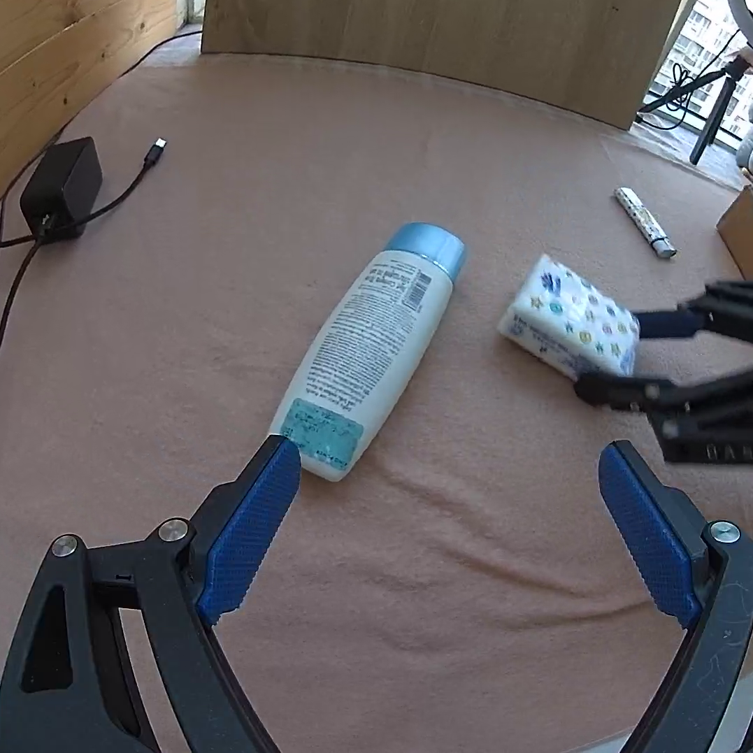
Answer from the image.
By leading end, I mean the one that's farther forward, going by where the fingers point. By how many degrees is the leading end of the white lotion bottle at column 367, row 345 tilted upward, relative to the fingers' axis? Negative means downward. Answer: 38
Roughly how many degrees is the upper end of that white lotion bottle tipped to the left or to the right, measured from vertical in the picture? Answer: to the right by 28 degrees
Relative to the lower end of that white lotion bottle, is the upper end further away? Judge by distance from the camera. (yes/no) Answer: yes
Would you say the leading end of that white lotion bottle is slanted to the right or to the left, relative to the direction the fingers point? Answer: to the right
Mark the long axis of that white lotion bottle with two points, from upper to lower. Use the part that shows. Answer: column 435, row 223 and column 303, row 468
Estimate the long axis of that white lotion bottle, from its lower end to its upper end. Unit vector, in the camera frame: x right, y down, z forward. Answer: [0.41, -0.82, 0.41]
